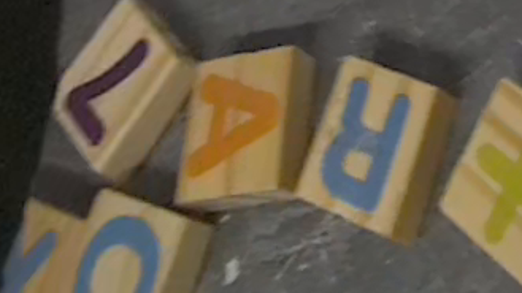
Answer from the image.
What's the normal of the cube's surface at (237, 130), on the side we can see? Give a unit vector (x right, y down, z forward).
[-0.51, -0.18, -0.84]
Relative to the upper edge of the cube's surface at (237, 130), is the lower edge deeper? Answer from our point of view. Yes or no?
No.
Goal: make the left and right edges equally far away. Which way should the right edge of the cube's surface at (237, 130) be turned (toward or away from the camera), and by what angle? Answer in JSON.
{"turn": "away", "degrees": 32}
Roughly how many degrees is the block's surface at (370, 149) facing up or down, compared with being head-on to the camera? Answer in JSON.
{"direction": "up", "degrees": 12}
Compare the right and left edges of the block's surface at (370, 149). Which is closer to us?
Right.
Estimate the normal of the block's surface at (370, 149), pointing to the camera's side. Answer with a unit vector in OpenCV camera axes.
[-0.52, -0.20, -0.83]
